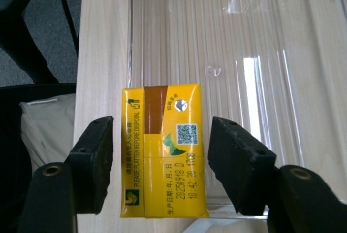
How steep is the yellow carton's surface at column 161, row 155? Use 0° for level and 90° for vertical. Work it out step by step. Normal (right, down, forward): [0.02, -0.22, -0.98]
Up: [0.04, -0.25, -0.97]
Result: 2°.
